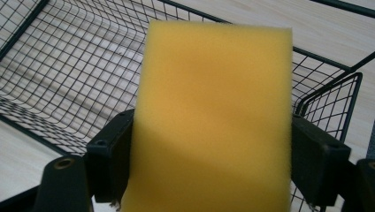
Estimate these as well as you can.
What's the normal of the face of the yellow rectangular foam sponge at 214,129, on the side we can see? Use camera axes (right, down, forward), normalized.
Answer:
[-0.04, -0.10, -0.99]
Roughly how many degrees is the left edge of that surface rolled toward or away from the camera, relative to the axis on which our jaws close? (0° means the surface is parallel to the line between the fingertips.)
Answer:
3° away
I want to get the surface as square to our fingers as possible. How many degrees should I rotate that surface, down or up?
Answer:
turn it 23° down
